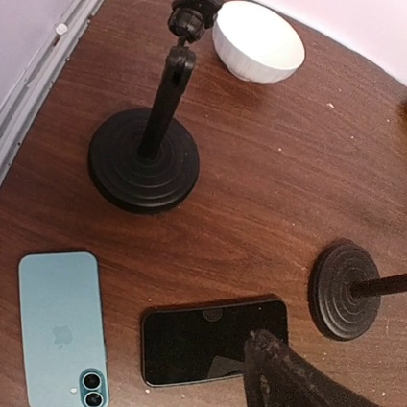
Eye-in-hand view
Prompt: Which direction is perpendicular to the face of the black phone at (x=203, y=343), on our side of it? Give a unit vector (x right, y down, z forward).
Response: x=0.32, y=-0.30, z=-0.90

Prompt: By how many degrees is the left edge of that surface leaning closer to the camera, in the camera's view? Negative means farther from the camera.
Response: 20

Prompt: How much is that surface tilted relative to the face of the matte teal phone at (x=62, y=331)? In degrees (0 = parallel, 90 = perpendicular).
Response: 1 degree.

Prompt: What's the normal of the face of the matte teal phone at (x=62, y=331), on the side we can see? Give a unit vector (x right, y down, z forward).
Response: x=0.32, y=-0.31, z=-0.89

